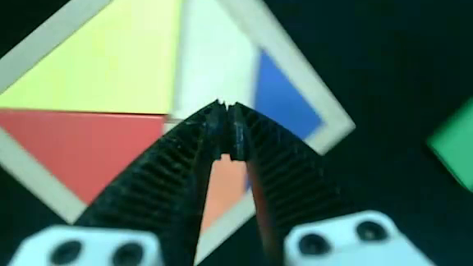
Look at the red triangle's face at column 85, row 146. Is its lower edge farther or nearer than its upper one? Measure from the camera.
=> Farther
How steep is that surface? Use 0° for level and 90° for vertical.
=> 1°
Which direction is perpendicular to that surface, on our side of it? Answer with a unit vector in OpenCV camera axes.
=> x=0.14, y=0.34, z=-0.93
